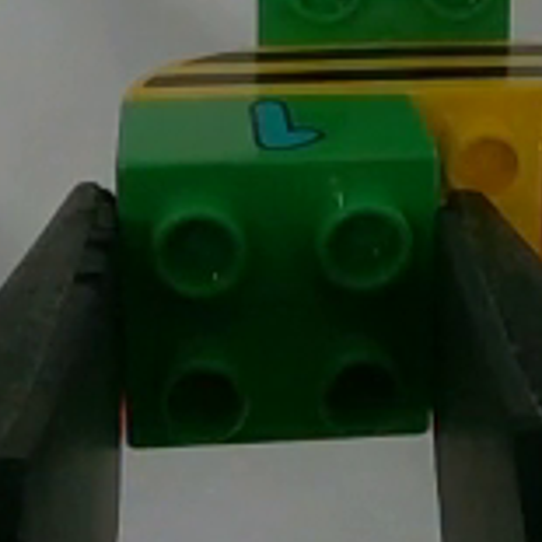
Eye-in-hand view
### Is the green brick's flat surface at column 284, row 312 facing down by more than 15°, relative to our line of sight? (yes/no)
yes

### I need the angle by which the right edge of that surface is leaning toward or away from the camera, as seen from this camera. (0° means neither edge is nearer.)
away from the camera by 3°

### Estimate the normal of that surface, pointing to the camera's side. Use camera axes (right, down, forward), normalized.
(0.03, 0.38, -0.92)

